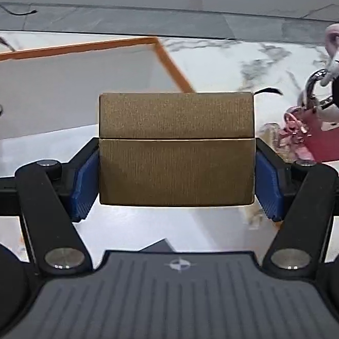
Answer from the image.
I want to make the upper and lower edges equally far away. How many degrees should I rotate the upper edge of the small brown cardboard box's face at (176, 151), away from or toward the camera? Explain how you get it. Normal (right, down, forward): [-0.03, 0.12, -0.99]
Result: turn it 4° away from the camera
